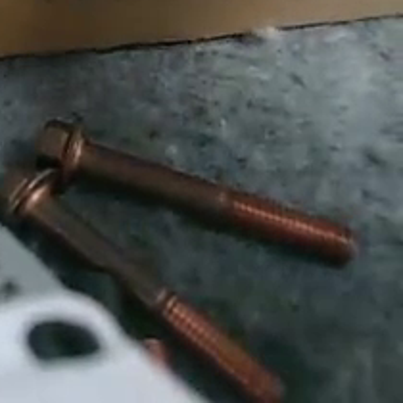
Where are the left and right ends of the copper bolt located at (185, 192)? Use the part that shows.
(37, 143) and (355, 248)
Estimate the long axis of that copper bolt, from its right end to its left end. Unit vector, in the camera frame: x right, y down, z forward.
(-0.96, -0.28, -0.05)
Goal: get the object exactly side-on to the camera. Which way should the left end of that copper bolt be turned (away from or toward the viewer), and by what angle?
Turn it away from the viewer by 2°
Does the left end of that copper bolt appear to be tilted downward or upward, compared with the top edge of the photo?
Up
